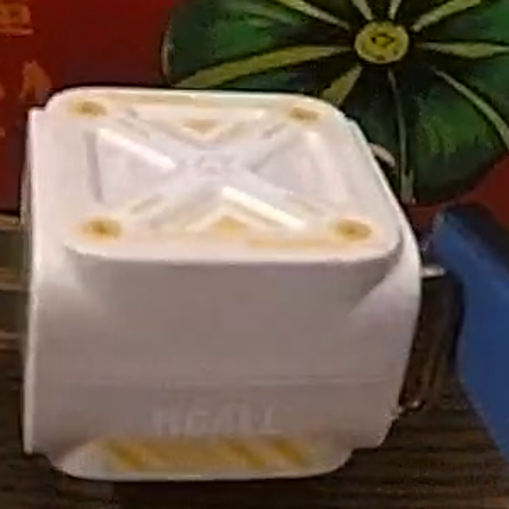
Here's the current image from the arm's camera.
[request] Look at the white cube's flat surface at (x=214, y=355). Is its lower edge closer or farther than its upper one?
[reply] Farther
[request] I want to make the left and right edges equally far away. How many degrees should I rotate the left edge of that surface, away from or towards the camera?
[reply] Turn it 5° away from the camera
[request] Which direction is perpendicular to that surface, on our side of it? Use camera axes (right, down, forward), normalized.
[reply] (0.11, 0.47, -0.88)
